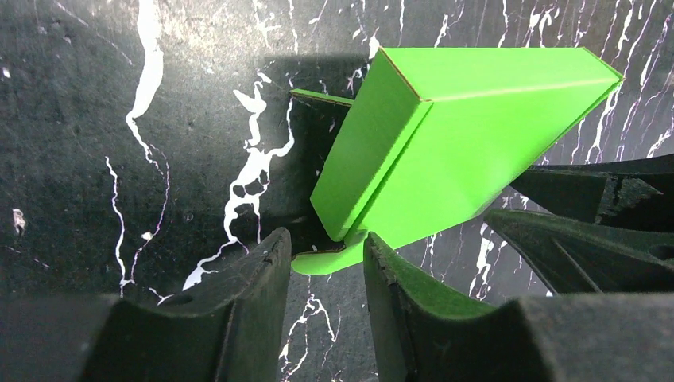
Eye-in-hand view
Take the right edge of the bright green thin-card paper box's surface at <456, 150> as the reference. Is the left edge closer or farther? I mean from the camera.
Closer
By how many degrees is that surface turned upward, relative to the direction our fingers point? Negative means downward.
-8
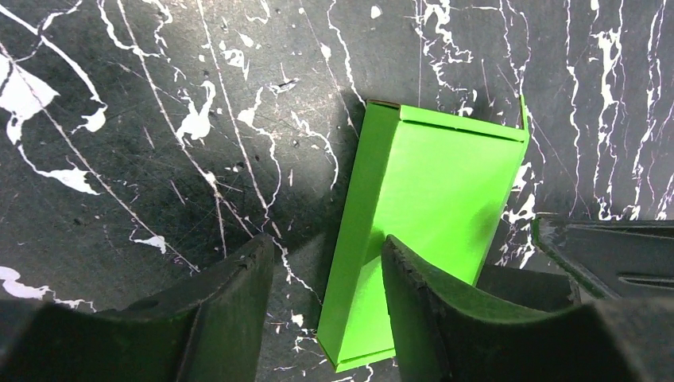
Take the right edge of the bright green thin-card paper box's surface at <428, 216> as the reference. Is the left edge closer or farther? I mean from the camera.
Closer
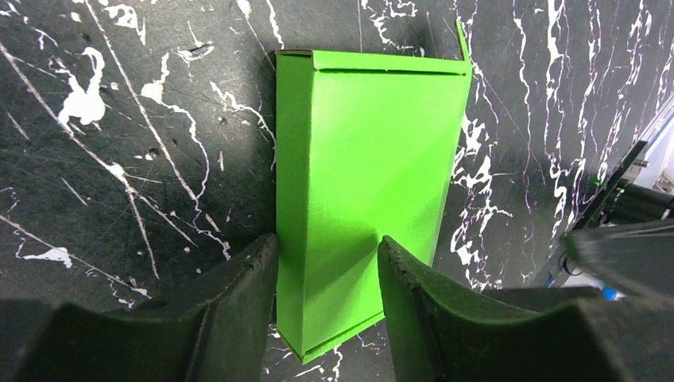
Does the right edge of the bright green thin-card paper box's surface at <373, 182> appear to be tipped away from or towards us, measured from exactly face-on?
Away
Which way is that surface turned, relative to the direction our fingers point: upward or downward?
Up
